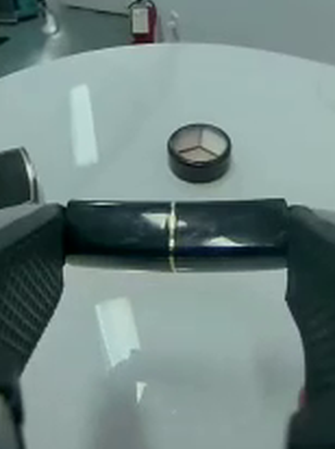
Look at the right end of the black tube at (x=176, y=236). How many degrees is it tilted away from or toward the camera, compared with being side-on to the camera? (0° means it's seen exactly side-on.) 3° toward
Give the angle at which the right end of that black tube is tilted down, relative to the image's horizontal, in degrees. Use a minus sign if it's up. 1
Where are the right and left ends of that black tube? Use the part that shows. (x=290, y=233) and (x=63, y=230)
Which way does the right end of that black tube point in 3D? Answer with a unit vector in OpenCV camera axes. x=1.00, y=0.02, z=-0.07
